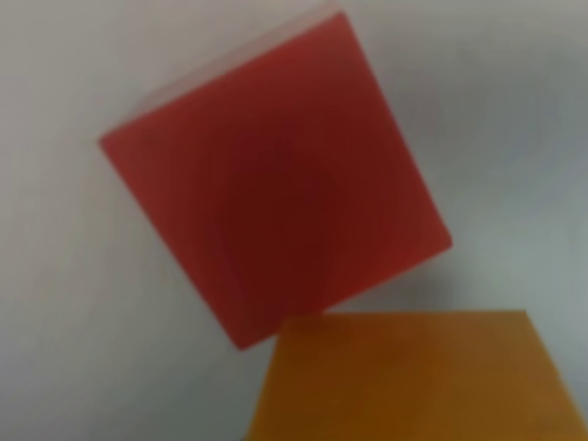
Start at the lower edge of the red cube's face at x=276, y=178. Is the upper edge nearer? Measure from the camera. yep
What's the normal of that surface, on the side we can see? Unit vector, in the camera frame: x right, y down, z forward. x=0.03, y=0.32, z=-0.95
